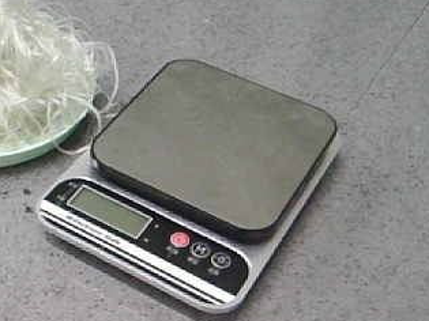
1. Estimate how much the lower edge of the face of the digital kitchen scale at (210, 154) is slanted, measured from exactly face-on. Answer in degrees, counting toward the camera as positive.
49
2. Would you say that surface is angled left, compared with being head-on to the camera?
no
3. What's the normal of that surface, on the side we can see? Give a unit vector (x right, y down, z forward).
[0.19, -0.73, -0.65]
